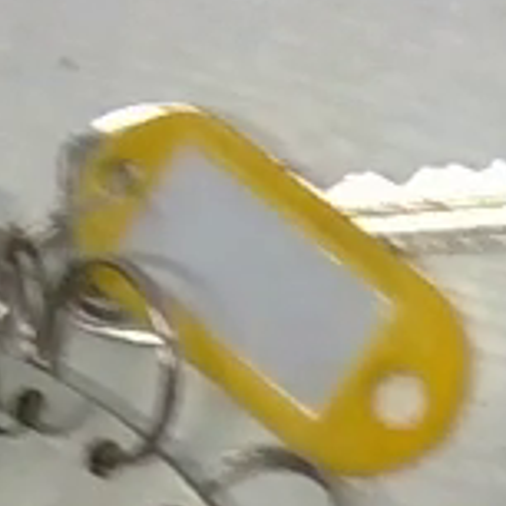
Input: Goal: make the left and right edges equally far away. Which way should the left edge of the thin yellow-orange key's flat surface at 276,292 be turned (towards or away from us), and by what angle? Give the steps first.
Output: Normal (right, down, forward): [-0.31, -0.21, -0.93]
Result: turn it towards us by 18°
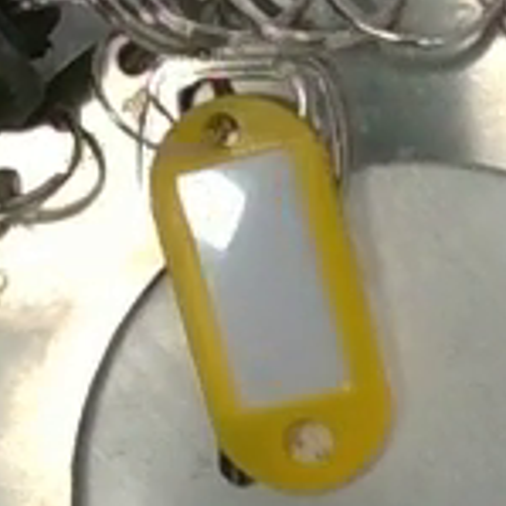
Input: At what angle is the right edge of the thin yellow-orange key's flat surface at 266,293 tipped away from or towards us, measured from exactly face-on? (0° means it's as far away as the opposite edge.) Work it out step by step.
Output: Normal (right, down, forward): [-0.07, 0.06, -1.00]
Result: towards by 4°
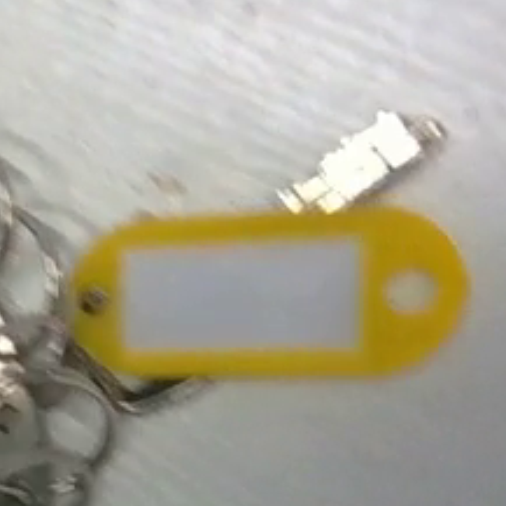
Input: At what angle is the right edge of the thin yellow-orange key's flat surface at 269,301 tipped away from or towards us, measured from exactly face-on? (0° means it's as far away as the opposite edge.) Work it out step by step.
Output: Normal (right, down, forward): [-0.07, -0.01, -1.00]
Result: towards by 3°
